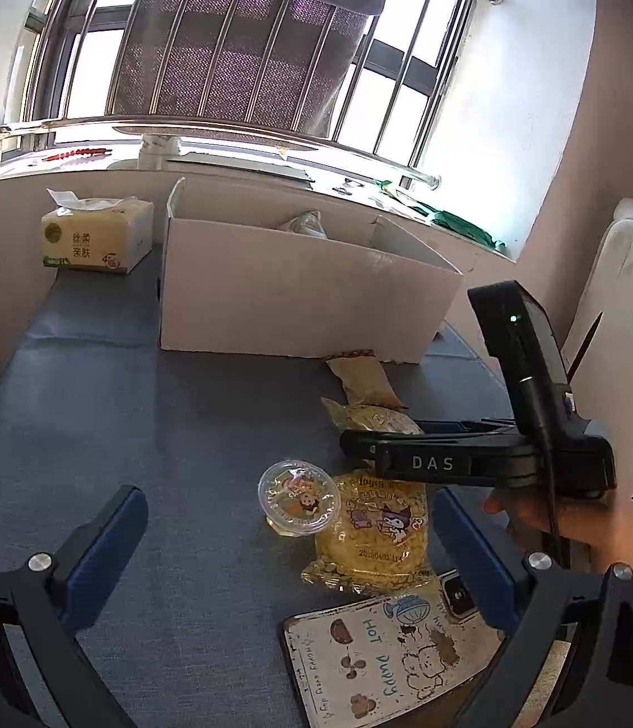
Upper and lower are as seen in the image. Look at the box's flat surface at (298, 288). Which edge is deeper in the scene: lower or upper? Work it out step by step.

Normal (right, down, forward): (0.28, 0.65, -0.70)
Result: the lower edge

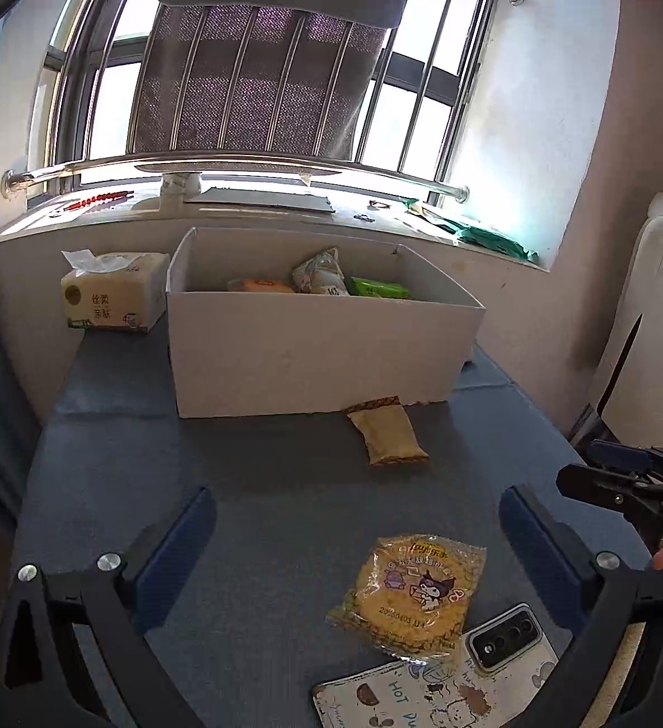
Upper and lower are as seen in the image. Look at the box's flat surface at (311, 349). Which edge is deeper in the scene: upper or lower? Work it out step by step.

Normal (right, down, forward): (0.27, 0.59, -0.76)
Result: the lower edge

